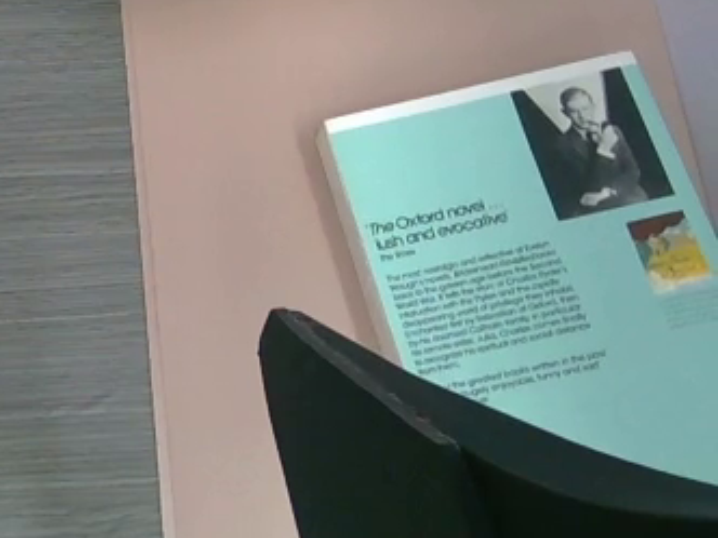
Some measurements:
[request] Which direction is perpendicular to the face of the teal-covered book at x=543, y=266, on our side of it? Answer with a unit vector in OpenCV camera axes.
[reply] x=0.25, y=-0.17, z=-0.95
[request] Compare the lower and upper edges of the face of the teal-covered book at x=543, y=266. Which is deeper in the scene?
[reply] The upper edge.
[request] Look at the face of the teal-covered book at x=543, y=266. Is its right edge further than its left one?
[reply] Yes.
